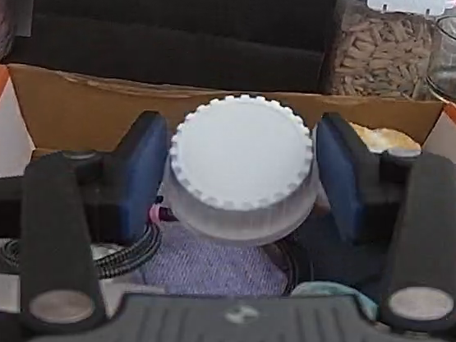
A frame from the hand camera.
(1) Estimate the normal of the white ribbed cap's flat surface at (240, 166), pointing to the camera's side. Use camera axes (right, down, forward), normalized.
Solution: [-0.08, -0.52, -0.85]
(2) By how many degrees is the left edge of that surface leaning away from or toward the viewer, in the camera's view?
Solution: 4° away
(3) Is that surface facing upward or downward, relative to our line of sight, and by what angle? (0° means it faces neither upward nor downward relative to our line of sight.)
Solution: 32° up
